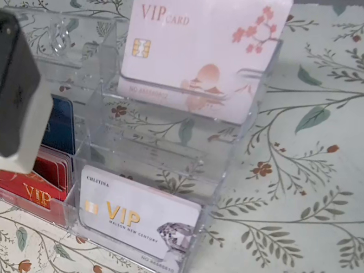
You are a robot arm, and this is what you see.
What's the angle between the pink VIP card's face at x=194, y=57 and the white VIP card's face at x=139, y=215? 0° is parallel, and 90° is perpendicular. 11°
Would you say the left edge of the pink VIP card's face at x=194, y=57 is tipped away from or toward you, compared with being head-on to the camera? away
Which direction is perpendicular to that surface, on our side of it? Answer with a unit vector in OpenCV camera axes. (-0.28, 0.07, -0.96)
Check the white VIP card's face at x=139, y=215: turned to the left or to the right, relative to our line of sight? left
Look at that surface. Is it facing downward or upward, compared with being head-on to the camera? down
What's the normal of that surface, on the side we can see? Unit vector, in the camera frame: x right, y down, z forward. (-0.31, 0.26, -0.91)
